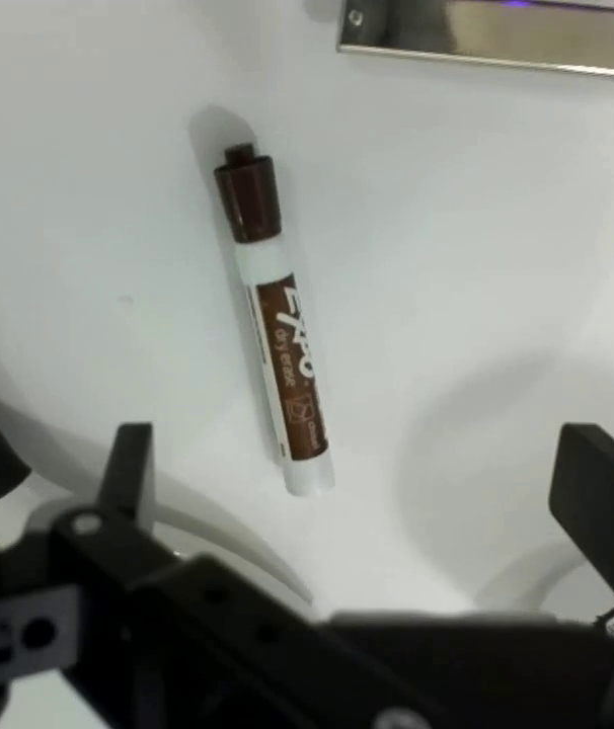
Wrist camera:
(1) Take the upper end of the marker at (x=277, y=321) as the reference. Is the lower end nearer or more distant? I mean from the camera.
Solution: More distant.
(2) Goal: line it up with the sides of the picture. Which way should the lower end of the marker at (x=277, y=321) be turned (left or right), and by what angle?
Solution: Turn it left by 12°.
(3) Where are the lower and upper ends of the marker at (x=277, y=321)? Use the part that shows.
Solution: (x=315, y=494) and (x=238, y=145)
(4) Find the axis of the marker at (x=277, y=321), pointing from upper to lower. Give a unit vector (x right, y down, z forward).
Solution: [0.19, 0.91, 0.36]
